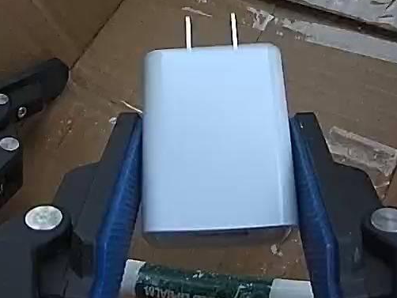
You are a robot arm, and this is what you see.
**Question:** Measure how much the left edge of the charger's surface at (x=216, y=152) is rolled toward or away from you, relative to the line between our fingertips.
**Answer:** away by 3 deg

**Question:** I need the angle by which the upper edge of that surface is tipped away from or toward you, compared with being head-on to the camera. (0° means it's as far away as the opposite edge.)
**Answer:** away by 16 deg

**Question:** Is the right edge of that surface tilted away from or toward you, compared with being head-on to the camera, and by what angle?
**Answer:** toward by 3 deg

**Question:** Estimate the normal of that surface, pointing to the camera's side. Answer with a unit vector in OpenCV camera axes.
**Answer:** [-0.09, -0.29, -0.95]

